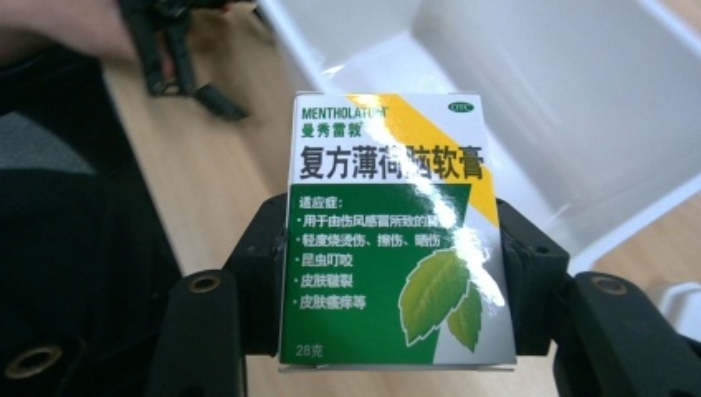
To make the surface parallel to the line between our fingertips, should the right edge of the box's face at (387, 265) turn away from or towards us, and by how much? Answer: turn it away from us by 2°
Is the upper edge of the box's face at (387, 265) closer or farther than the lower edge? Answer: farther
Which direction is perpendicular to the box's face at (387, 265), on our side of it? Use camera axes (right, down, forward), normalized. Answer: (-0.02, -0.33, -0.94)
